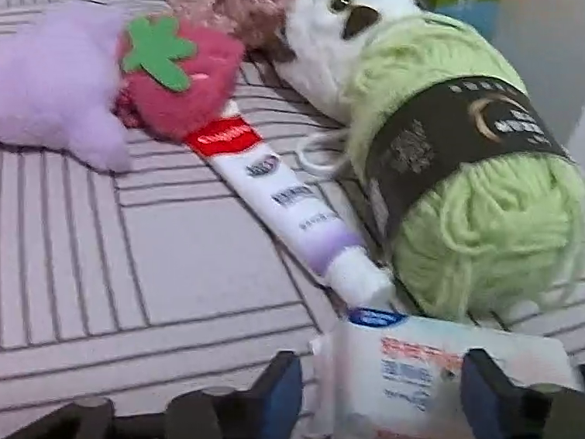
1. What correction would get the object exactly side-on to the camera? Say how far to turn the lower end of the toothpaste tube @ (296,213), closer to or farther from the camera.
Turn it farther from the camera by 40°
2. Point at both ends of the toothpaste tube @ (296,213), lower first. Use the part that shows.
(385,309) and (207,116)
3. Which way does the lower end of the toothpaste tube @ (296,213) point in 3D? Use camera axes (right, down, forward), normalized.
(0.54, 0.59, -0.60)
